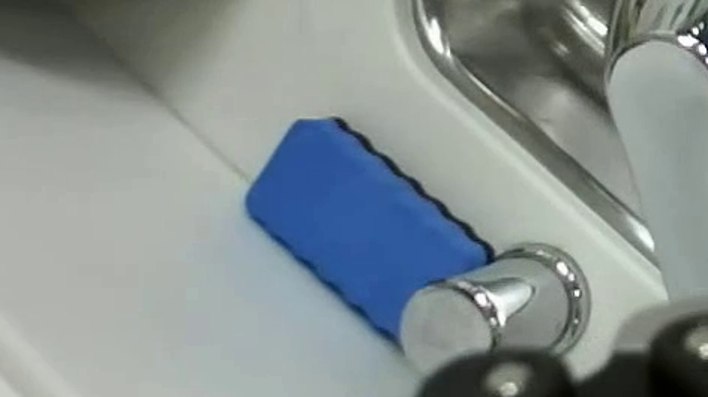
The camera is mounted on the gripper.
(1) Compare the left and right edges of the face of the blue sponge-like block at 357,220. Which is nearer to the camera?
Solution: Right.
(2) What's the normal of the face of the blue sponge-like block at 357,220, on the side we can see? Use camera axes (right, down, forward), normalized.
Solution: (-0.61, -0.07, -0.79)
